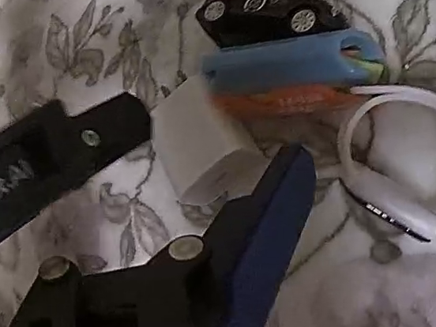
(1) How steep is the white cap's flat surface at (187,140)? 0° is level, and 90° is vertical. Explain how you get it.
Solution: Normal (right, down, forward): x=-0.56, y=-0.12, z=-0.82
Up: x=-0.57, y=-0.10, z=-0.81
Result: 1 degree.
